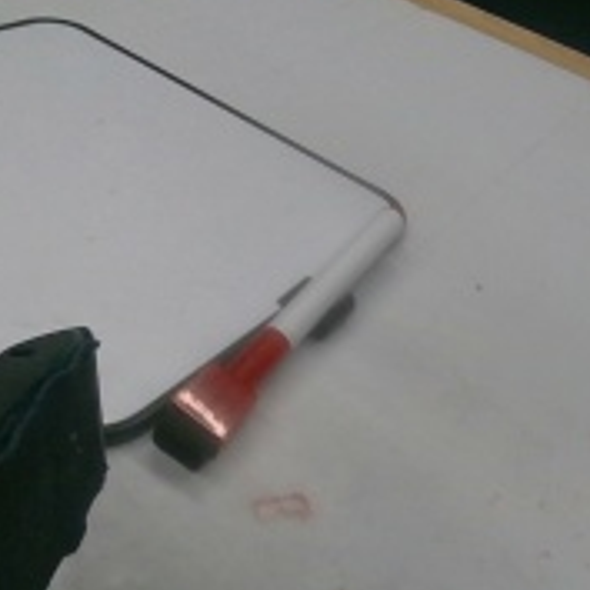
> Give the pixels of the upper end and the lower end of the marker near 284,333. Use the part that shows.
400,214 and 166,452
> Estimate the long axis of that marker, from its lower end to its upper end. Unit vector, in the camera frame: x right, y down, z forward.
x=0.48, y=-0.47, z=0.74
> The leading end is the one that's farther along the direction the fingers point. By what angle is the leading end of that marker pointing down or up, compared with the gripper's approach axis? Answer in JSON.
{"direction": "up", "degrees": 19}
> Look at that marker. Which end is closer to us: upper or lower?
lower
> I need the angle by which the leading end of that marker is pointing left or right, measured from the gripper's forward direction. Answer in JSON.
{"direction": "right", "degrees": 29}
